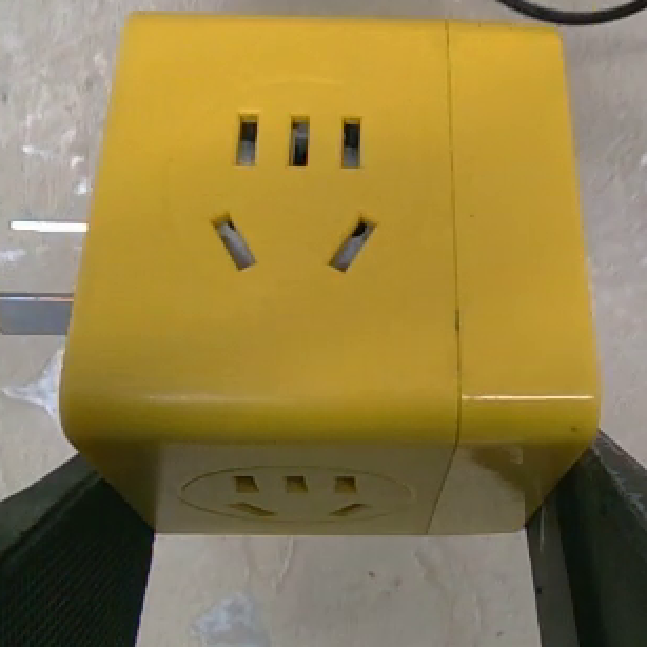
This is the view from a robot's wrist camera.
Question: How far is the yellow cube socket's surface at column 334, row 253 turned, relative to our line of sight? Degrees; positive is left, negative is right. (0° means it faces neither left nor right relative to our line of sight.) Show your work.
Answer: Normal (right, down, forward): [-0.03, -0.32, -0.95]
Result: 1

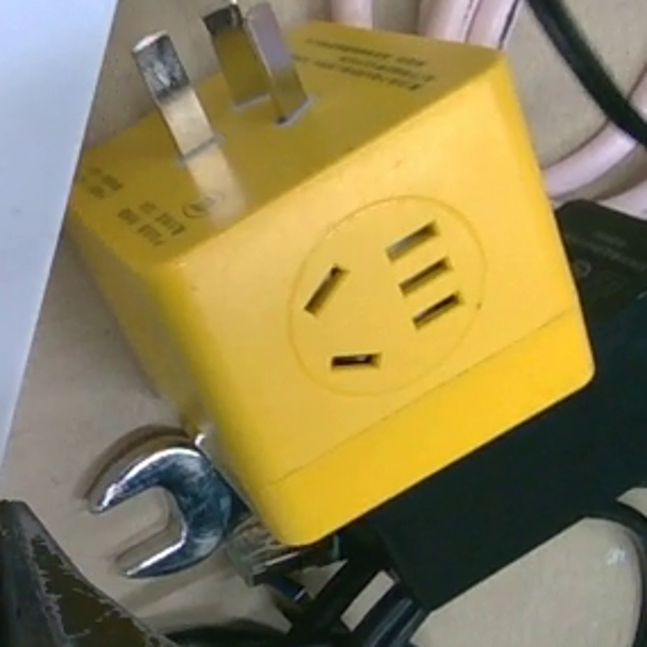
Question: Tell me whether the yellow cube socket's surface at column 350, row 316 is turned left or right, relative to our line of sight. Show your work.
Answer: Normal (right, down, forward): [0.46, 0.35, -0.81]
Result: right

